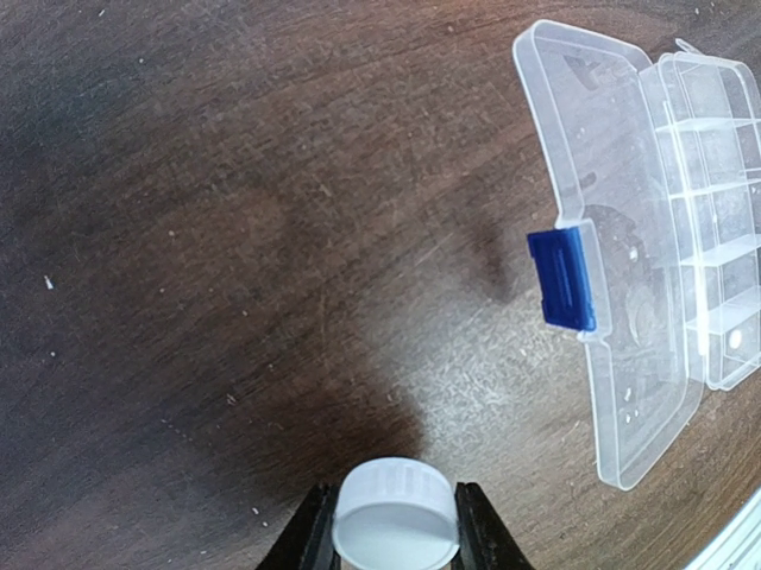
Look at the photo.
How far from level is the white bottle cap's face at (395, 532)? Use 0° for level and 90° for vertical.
13°
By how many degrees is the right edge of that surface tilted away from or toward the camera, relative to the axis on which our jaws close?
Toward the camera by 2°
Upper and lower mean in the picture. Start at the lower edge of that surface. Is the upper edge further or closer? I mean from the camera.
Closer
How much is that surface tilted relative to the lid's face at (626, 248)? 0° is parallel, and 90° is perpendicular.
11°
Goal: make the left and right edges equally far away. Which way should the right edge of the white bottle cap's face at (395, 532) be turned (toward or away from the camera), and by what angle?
Turn it away from the camera by 2°
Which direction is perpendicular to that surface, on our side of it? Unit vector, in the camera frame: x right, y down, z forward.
x=-0.06, y=0.18, z=-0.98
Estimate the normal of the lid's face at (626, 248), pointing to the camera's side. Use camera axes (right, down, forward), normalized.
x=0.11, y=0.08, z=-0.99
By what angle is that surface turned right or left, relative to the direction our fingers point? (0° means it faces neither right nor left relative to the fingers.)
Right by 9°
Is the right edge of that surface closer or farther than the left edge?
Farther
